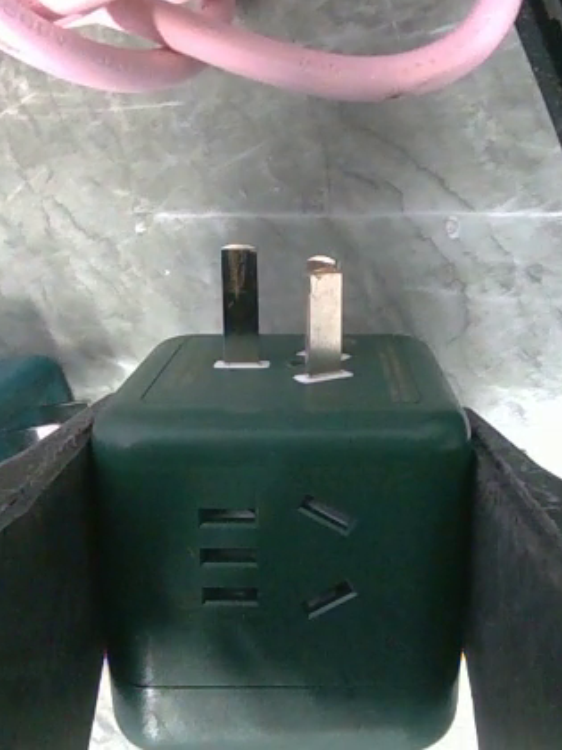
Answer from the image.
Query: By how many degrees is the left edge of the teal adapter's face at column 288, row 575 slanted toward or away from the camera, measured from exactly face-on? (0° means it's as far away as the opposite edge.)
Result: 3° away.
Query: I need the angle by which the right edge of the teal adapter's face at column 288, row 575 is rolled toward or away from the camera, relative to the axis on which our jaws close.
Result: 0°.
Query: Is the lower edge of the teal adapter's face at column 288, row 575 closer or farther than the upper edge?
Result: Farther.
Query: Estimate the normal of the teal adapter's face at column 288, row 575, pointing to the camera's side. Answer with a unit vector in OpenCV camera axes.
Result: (-0.05, 0.27, -0.96)
